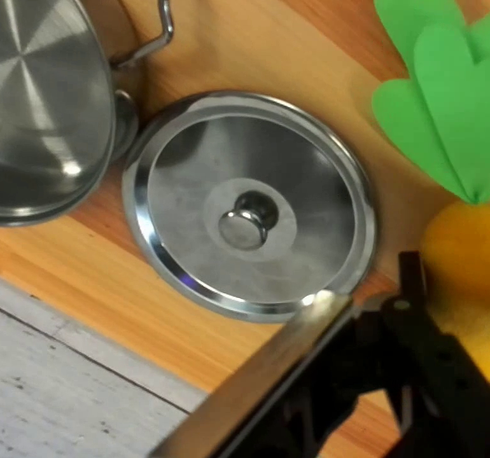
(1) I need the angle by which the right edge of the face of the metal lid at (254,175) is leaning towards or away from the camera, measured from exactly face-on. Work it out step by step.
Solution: Normal (right, down, forward): x=-0.33, y=0.42, z=-0.85
Result: Towards by 20 degrees.
